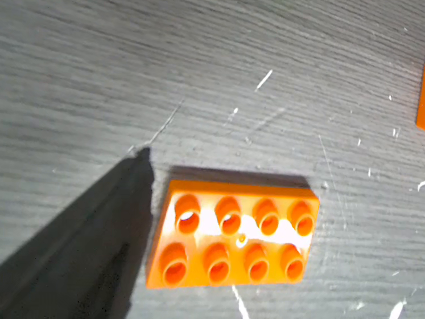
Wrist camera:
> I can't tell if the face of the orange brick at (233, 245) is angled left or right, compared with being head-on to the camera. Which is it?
Right.
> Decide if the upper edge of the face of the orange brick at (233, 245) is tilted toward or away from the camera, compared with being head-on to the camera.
Toward.
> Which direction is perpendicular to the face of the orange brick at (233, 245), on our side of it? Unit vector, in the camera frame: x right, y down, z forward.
[0.22, 0.34, -0.92]
